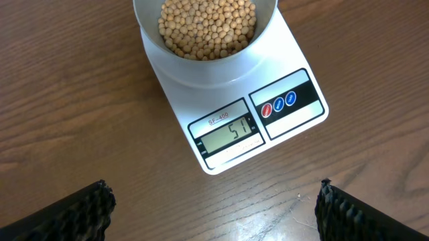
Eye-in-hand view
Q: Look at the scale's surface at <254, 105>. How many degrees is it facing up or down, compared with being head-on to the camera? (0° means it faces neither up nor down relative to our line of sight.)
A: 4 degrees up
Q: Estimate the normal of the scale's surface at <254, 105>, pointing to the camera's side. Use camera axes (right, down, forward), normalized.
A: [0.02, 0.01, -1.00]
